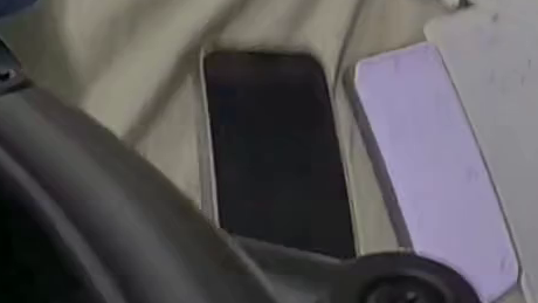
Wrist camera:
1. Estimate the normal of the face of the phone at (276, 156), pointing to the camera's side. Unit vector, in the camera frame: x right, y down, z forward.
[0.52, -0.33, -0.79]
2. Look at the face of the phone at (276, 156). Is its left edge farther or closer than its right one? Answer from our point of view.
Closer
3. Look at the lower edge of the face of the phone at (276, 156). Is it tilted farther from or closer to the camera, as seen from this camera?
Closer to the camera
